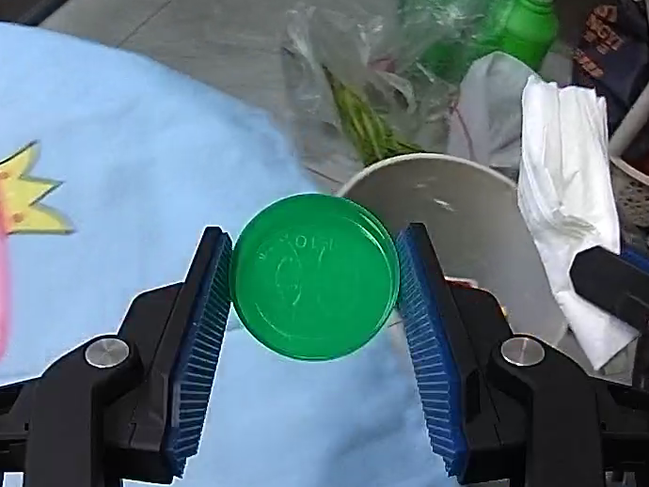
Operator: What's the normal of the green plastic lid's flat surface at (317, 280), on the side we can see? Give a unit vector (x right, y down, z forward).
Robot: [0.01, -0.18, -0.98]
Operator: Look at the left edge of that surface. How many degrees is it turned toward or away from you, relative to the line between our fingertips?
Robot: away by 1 degree
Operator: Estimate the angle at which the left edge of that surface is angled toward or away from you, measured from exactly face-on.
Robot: 0 degrees
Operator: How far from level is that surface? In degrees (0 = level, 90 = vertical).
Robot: 20 degrees
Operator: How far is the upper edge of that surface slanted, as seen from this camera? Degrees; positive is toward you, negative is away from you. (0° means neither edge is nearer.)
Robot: -7
